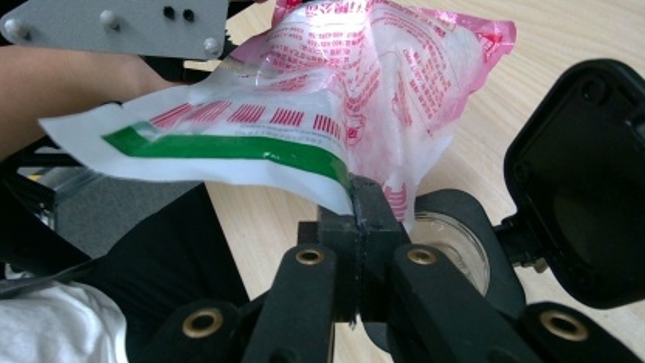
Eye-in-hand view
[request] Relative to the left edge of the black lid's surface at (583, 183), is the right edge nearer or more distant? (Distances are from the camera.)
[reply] Nearer
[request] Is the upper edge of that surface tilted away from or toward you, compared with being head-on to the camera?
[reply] Toward me
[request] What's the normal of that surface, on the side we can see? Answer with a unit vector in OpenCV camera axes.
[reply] [-0.98, 0.18, -0.04]
